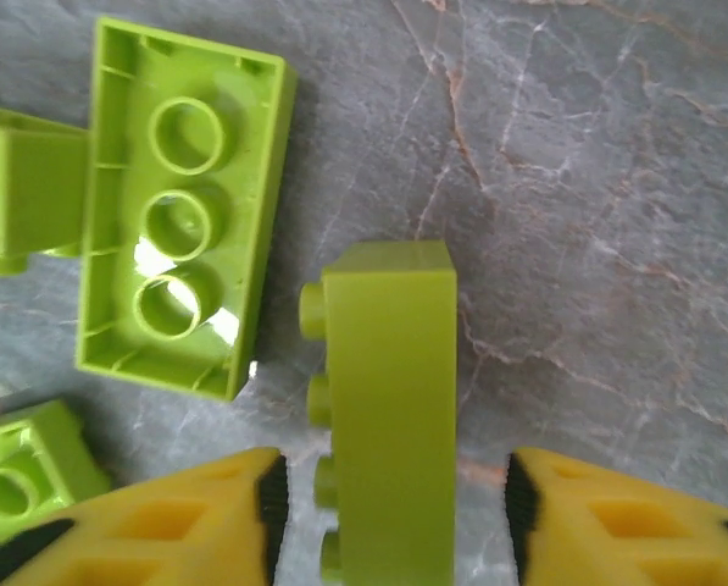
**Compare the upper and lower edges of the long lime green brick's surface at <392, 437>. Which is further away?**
Lower

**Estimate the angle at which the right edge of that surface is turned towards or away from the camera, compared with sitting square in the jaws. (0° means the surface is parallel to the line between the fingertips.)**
Towards by 3 degrees

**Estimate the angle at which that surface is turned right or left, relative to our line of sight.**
Left by 4 degrees

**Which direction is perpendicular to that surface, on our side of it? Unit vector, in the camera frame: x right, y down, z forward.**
(-0.11, 0.26, -0.96)

